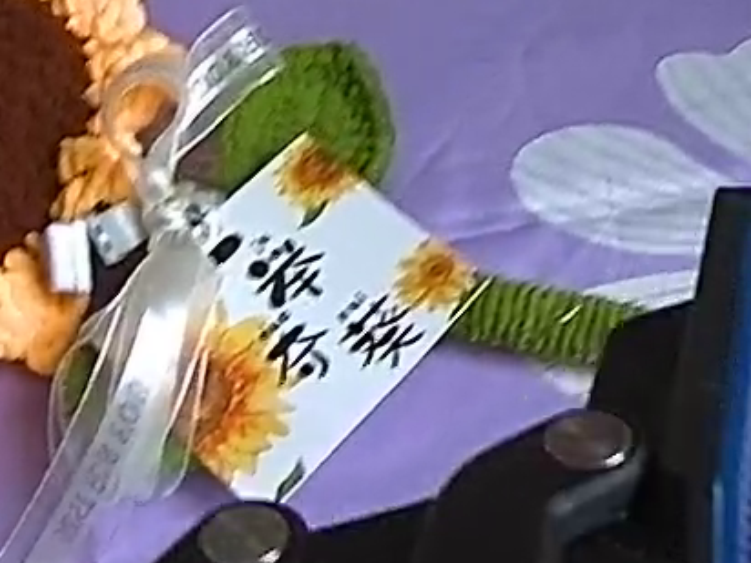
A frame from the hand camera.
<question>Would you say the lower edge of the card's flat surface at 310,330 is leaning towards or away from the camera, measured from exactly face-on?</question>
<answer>Towards the camera</answer>
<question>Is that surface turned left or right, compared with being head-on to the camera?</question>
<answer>Left</answer>
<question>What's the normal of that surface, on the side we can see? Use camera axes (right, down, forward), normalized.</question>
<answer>x=-0.11, y=-0.46, z=-0.88</answer>
